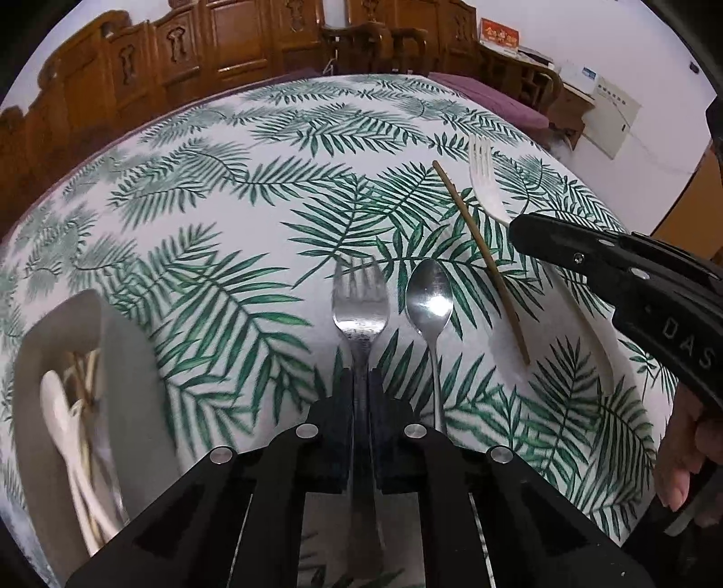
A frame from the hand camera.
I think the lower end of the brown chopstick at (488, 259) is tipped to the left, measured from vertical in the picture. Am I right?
no
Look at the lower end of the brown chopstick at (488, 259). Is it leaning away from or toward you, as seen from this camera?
toward me
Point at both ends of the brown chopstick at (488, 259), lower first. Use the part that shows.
(529, 365) and (434, 160)
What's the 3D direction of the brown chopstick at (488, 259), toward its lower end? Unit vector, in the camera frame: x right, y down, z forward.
x=0.16, y=0.86, z=-0.49
